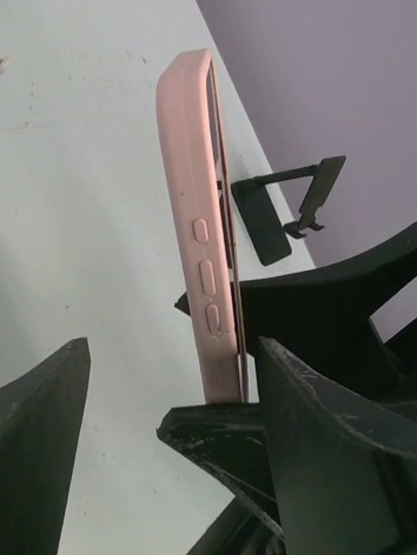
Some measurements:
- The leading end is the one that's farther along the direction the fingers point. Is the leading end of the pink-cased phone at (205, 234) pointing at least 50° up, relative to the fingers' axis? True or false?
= True
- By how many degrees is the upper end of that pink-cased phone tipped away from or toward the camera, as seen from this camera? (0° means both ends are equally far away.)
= Toward by 24°
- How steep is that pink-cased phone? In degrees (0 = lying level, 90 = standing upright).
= 27°
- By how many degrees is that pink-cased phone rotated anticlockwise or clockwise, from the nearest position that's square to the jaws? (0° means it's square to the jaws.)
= Anticlockwise by 9°
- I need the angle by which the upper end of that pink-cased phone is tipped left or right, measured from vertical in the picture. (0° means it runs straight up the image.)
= Left by 7°
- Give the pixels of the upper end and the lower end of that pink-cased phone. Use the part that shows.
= (182, 53) and (226, 402)
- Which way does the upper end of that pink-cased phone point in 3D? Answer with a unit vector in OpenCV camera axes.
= [-0.12, -0.89, -0.44]
